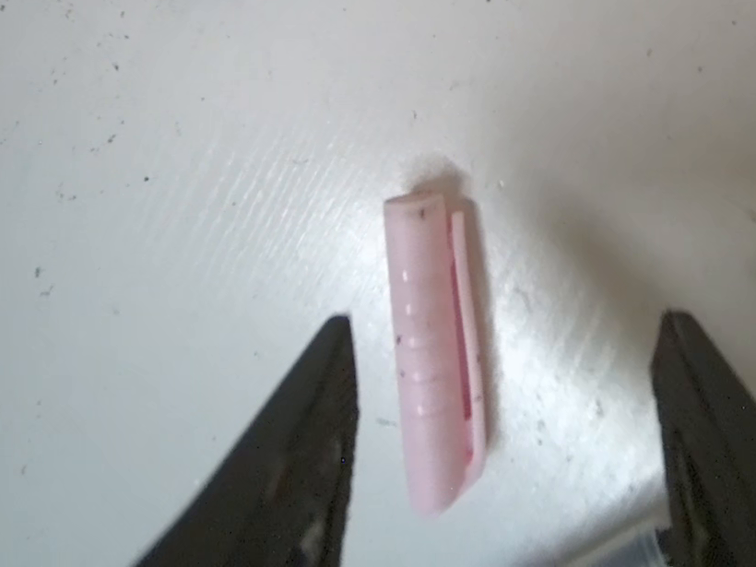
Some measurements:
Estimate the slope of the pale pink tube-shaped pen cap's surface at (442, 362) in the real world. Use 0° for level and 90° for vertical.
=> 19°
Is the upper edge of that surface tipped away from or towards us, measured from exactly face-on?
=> Towards us
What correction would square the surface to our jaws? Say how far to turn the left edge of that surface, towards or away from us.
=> 0°
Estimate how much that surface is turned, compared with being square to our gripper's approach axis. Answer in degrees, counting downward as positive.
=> -33
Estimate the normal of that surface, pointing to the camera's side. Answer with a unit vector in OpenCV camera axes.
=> (-0.18, 0.29, -0.94)
